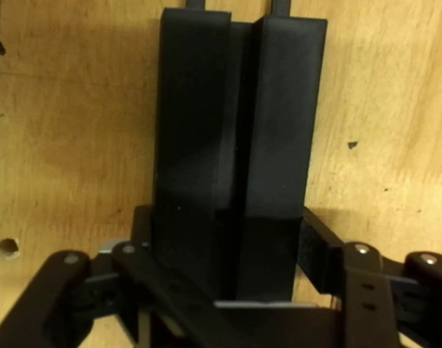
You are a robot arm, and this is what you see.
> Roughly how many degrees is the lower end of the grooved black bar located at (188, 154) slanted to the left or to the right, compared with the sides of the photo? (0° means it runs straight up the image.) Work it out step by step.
Ends: lower (183, 294); upper (193, 8)
Result: 2 deg left
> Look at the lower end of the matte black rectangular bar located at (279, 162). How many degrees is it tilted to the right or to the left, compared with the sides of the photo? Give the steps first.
Ends: lower (262, 303); upper (297, 13)
Result: 7 deg left
